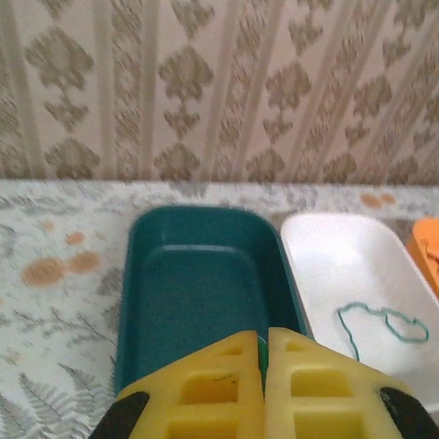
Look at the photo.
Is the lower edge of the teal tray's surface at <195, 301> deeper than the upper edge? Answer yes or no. no
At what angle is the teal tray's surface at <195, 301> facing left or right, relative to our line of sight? right by 7 deg
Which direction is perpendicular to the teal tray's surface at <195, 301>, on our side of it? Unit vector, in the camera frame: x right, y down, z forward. x=0.16, y=-0.70, z=-0.70
